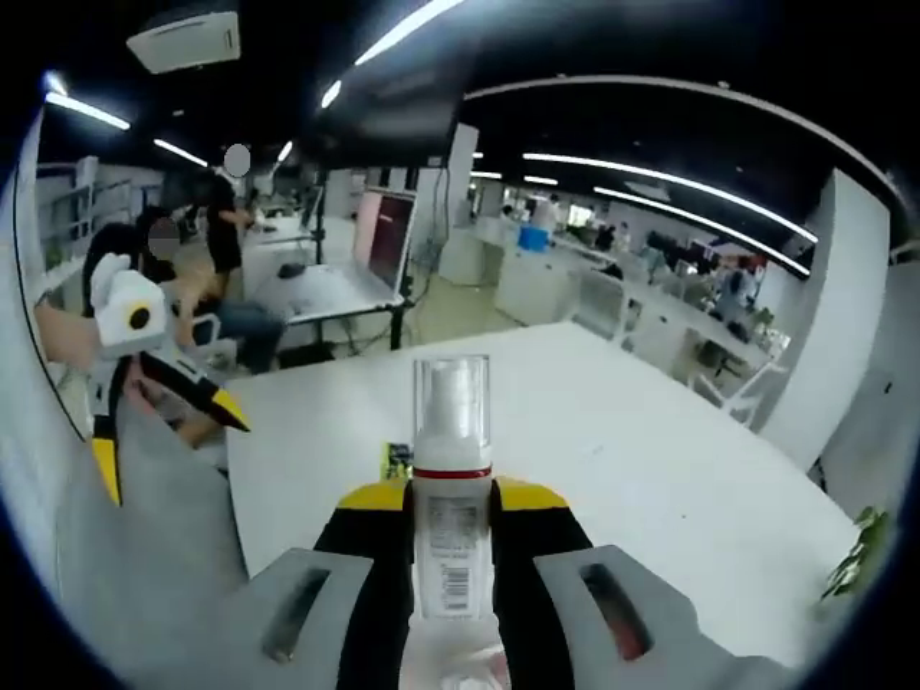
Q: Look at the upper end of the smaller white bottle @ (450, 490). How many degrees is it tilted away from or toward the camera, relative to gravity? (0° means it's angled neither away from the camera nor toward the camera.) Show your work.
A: Ends: upper (448, 357); lower (454, 619)
Axis, lower to upper (right, down, forward): x=-0.02, y=-1.00, z=0.08
Up: x=0.16, y=-0.88, z=-0.44
Result: Away by 29°.
